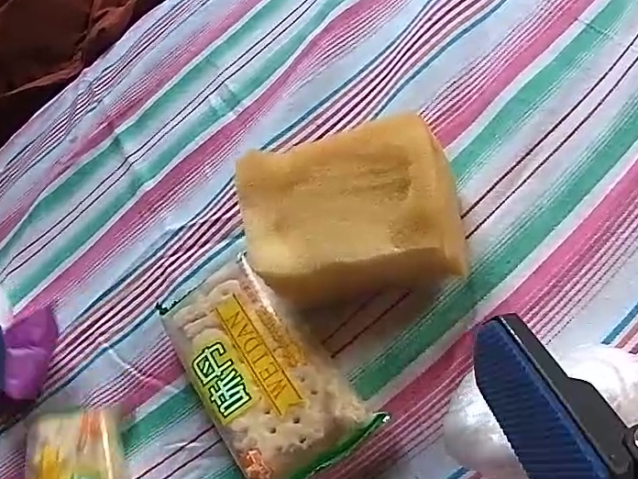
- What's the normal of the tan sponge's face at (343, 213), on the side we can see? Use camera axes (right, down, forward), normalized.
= (-0.27, -0.36, -0.89)
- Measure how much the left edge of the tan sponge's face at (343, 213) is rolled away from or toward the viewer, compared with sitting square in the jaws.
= 23 degrees away from the viewer
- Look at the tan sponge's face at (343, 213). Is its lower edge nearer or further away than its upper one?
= Nearer
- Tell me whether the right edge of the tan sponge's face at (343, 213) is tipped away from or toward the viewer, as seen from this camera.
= Toward the viewer
